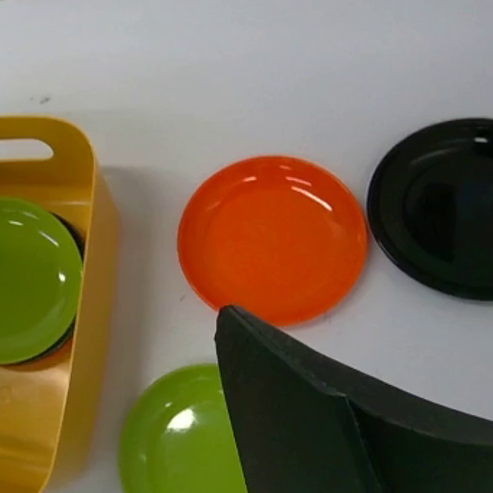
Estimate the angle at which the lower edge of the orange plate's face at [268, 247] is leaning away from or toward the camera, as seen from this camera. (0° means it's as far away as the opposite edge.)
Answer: 18 degrees toward
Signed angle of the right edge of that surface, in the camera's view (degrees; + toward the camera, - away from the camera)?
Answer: 2
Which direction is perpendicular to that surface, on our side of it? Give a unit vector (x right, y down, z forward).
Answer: (-0.07, -0.31, -0.95)
